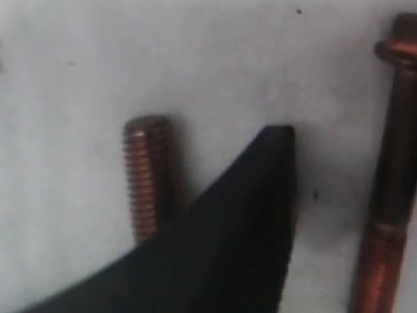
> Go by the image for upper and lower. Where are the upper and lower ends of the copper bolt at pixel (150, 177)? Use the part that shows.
(148, 116) and (152, 241)
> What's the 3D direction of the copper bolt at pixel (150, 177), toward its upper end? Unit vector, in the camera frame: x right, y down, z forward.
[-0.08, -0.97, -0.21]
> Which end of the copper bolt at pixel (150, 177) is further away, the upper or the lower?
the lower end
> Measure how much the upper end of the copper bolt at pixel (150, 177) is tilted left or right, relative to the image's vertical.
2 degrees left
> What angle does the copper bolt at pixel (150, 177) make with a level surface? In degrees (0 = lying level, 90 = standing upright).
8 degrees
